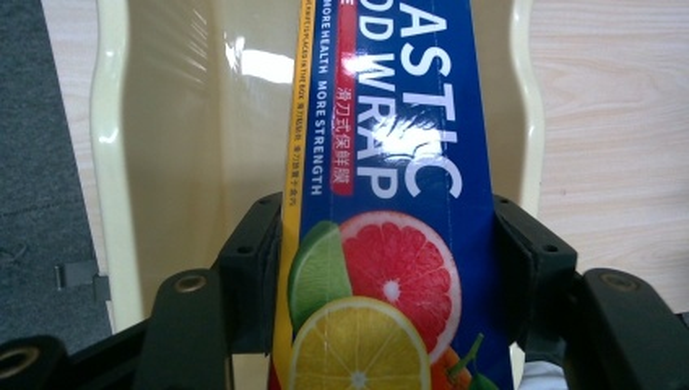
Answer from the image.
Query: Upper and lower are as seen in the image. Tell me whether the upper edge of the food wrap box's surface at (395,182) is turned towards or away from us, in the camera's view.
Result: Away
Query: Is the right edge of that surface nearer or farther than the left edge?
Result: Farther
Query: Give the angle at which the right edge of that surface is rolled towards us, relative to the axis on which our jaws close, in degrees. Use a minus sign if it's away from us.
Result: -5
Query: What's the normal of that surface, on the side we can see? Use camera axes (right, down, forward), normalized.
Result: x=0.09, y=-0.31, z=-0.95
